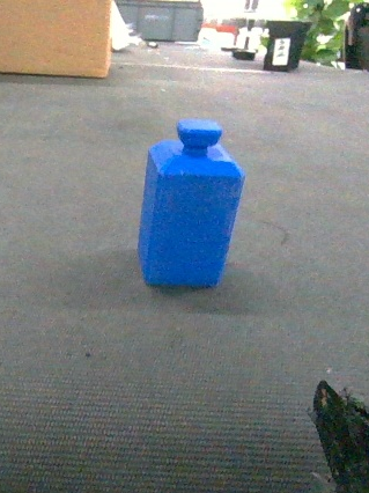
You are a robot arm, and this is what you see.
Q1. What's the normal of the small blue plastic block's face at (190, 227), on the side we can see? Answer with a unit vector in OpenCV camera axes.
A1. (0.18, 0.49, -0.85)

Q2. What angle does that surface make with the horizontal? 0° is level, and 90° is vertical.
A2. 87°

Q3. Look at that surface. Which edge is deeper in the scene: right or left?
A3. right

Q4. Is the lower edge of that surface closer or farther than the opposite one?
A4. farther

